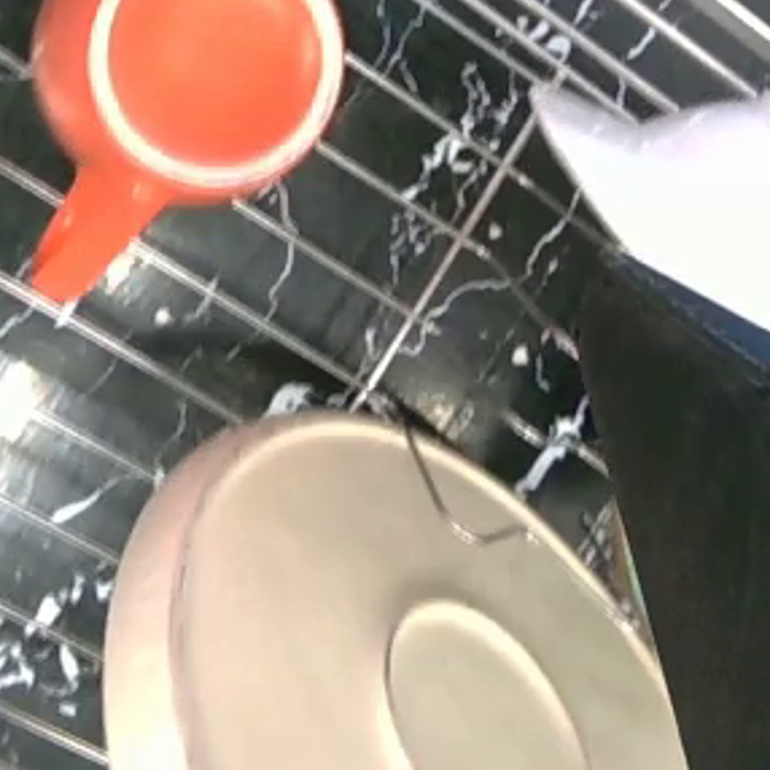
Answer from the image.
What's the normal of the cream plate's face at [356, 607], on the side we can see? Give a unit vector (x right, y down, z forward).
(0.62, -0.59, -0.52)
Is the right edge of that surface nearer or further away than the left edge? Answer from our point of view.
Further away
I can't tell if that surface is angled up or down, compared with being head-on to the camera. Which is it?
Up
